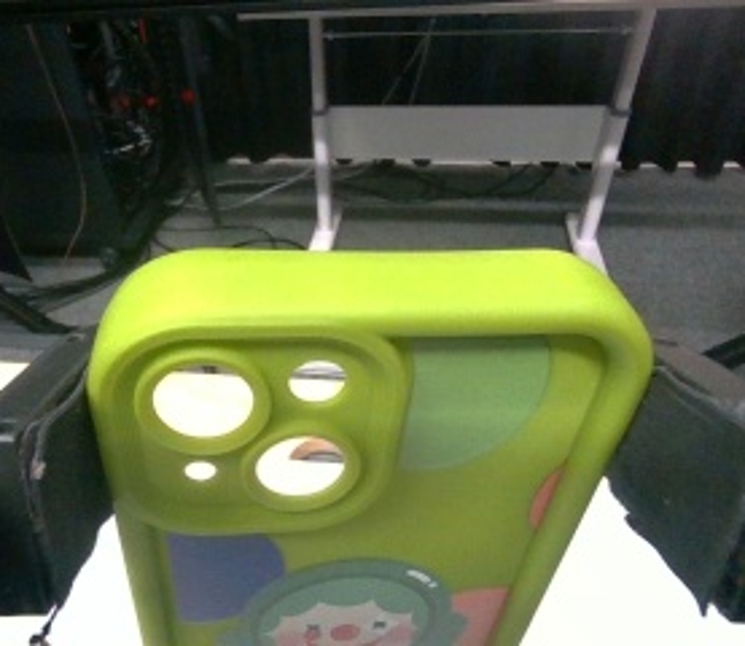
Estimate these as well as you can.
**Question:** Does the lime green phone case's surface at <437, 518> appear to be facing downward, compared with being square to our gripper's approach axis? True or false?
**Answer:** true

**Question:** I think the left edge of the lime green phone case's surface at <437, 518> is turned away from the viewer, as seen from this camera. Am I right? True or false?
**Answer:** false

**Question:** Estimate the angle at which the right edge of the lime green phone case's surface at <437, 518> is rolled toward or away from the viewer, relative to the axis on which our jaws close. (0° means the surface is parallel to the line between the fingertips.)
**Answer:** 4 degrees away from the viewer

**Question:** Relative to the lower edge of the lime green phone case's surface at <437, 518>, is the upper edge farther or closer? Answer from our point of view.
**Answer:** closer

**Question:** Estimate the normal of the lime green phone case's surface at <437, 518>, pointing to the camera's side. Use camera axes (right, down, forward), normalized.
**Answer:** x=0.17, y=0.50, z=-0.85

